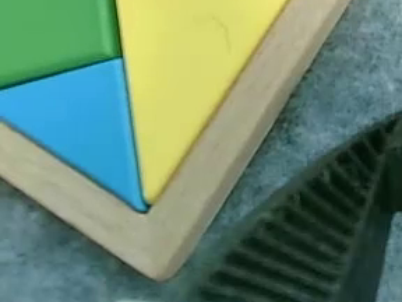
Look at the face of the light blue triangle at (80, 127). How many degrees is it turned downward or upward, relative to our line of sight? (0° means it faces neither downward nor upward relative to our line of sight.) Up by 6 degrees.
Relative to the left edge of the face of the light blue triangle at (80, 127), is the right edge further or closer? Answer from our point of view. Closer.
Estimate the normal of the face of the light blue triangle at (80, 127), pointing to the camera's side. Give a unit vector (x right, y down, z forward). x=-0.40, y=-0.04, z=-0.92
